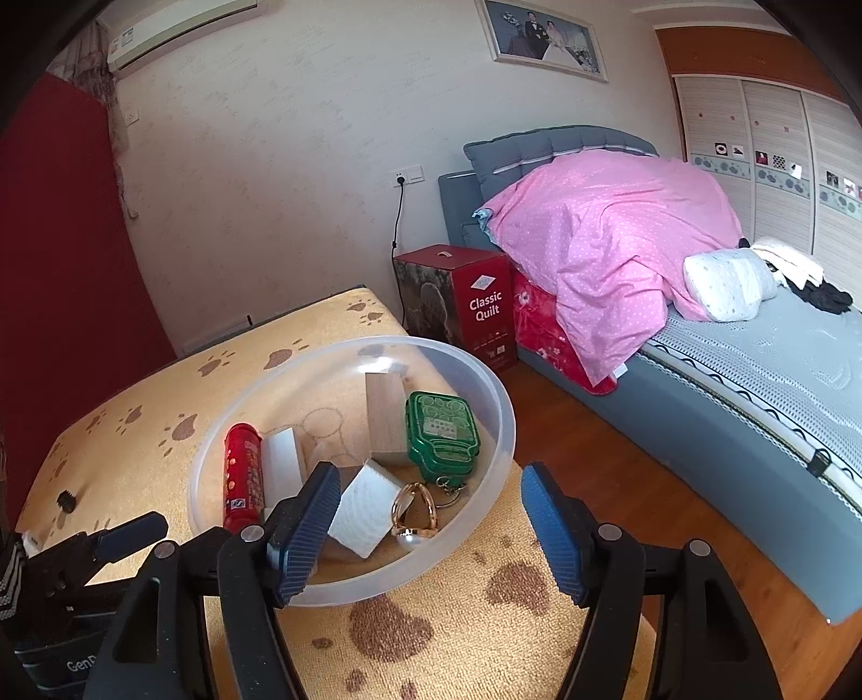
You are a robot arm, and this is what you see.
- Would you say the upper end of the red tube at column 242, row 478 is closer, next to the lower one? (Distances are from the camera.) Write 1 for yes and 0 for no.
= 0
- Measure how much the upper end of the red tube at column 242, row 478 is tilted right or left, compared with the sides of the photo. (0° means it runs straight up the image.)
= Left by 1°.
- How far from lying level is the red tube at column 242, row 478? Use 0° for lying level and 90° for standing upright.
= 0°.
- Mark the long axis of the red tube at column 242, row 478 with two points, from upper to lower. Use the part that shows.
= column 243, row 423 and column 245, row 534
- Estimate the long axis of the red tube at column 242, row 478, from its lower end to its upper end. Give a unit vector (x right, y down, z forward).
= [-0.42, -0.41, 0.81]
